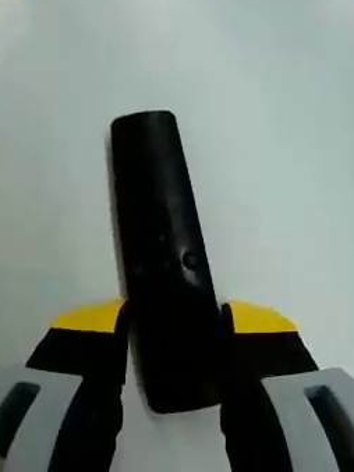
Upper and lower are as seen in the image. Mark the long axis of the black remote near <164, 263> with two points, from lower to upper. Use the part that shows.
<188, 410> and <144, 112>
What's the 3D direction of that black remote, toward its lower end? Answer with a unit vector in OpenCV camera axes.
[0.15, 0.96, -0.24]
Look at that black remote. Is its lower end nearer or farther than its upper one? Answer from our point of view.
Nearer.
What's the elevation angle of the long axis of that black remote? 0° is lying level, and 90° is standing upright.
0 deg.
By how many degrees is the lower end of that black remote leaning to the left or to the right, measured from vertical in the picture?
8 deg right.
